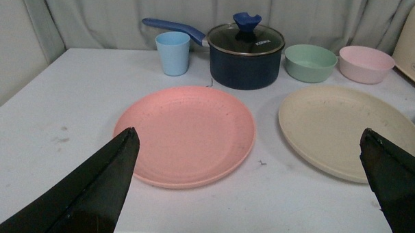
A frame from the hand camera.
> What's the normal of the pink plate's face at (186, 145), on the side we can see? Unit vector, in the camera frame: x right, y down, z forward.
x=-0.01, y=-0.76, z=-0.64
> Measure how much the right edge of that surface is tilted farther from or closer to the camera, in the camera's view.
Closer by 4 degrees
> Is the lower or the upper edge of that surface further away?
Upper
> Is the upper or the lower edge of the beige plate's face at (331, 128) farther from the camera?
Upper
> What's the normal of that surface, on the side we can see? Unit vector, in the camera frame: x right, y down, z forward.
x=-0.01, y=-0.76, z=-0.65
